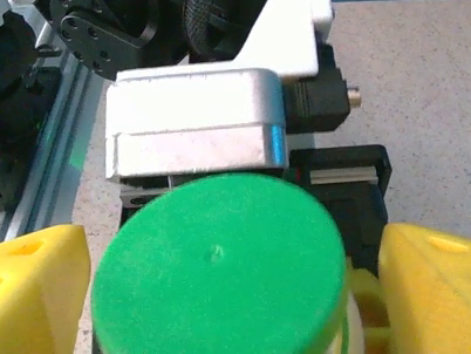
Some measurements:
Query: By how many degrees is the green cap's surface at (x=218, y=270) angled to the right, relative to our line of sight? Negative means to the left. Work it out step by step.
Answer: Normal (right, down, forward): (-0.11, -0.65, -0.76)
Result: -9
